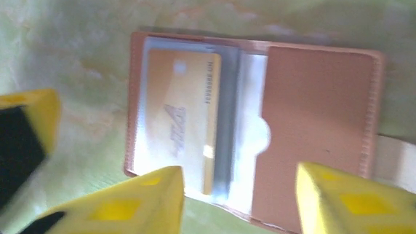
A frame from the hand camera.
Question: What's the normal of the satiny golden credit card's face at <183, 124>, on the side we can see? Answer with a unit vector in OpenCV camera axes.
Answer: x=-0.52, y=0.15, z=-0.84

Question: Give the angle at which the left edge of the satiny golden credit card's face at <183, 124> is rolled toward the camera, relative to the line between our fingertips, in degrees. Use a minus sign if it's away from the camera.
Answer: -26

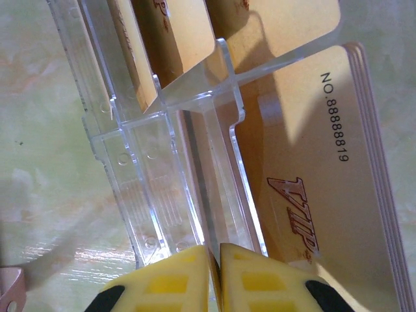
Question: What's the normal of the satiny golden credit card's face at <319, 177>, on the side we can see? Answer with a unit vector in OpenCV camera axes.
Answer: x=-0.80, y=0.31, z=-0.52

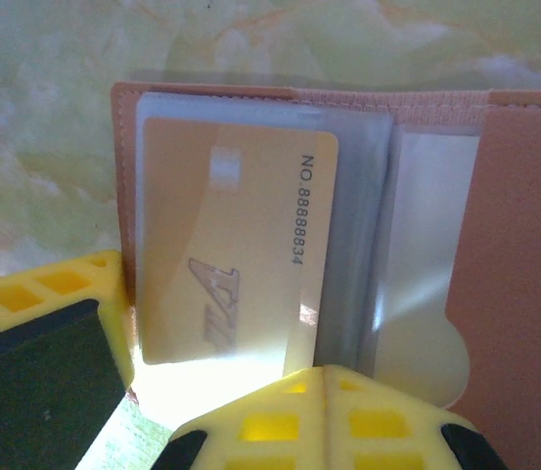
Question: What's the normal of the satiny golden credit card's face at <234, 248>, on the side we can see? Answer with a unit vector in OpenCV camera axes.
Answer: x=-0.45, y=0.18, z=-0.88

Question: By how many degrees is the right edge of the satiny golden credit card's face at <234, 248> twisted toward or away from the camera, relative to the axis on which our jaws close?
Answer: toward by 20 degrees

